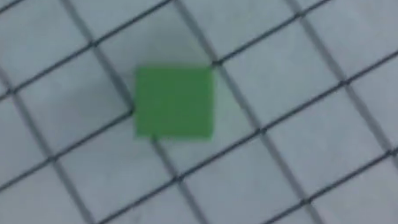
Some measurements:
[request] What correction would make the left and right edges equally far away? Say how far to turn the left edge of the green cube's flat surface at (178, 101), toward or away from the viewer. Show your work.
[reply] Normal (right, down, forward): x=-0.02, y=-0.13, z=-0.99
Result: Turn it 3 degrees toward the viewer.
